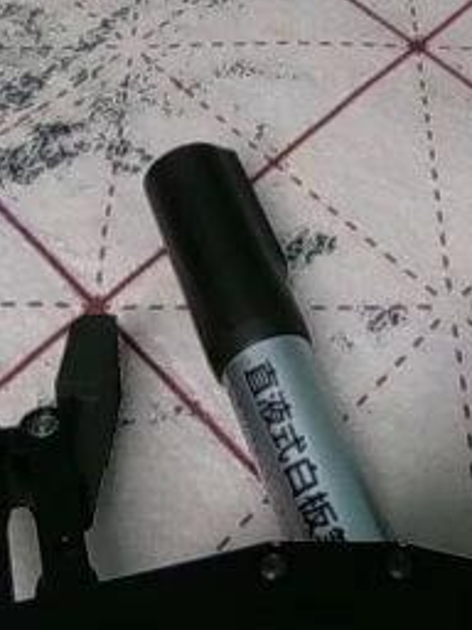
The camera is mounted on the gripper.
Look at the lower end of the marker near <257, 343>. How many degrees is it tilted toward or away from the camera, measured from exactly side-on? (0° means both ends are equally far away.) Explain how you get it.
Ends: lower <344, 560>; upper <179, 147>
Axis, upper to lower (right, down, forward): [0.34, 0.83, -0.44]
Result: 25 degrees toward the camera
